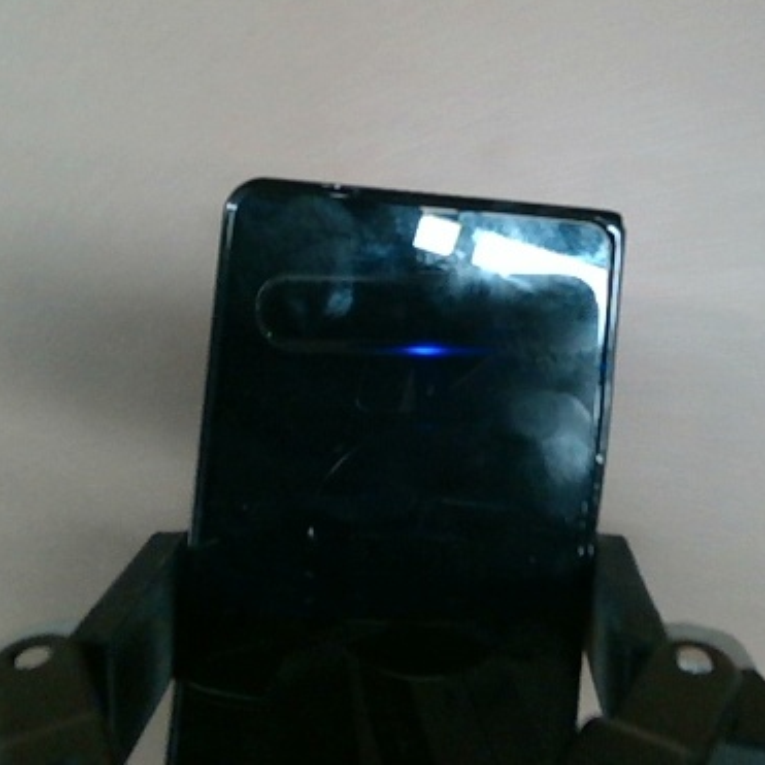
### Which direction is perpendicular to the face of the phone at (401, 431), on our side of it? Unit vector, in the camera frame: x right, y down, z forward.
(-0.05, 0.12, -0.99)

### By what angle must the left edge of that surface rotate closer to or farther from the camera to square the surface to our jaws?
turn it farther from the camera by 1 degree

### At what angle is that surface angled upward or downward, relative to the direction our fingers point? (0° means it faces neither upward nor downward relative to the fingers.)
upward by 8 degrees

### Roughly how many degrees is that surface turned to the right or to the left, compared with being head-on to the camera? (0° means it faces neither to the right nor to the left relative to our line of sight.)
to the left by 2 degrees

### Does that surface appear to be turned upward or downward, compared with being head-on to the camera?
downward

